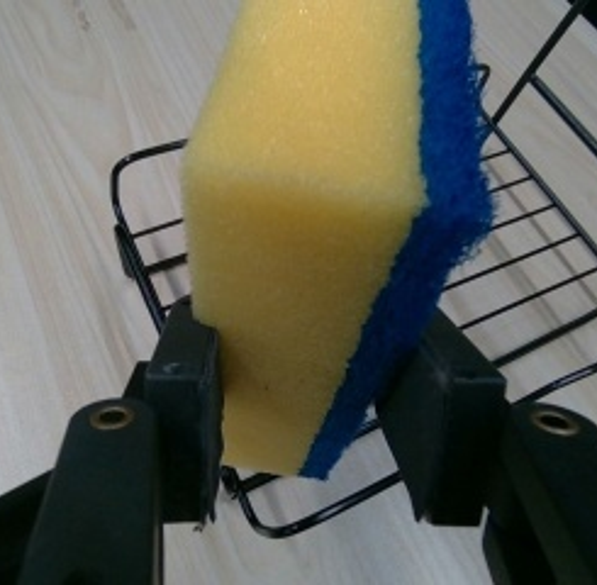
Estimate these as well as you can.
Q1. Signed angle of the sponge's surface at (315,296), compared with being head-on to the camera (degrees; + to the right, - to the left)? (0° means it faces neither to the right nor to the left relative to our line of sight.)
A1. -10

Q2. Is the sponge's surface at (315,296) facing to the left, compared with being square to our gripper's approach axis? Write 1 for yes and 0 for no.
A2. 1

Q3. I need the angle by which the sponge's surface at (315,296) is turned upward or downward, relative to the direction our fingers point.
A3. down by 31 deg

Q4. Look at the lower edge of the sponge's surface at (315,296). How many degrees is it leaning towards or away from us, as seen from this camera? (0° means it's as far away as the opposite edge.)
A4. away by 48 deg

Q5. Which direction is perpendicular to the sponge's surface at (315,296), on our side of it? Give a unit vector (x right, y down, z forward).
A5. (-0.14, 0.74, -0.66)

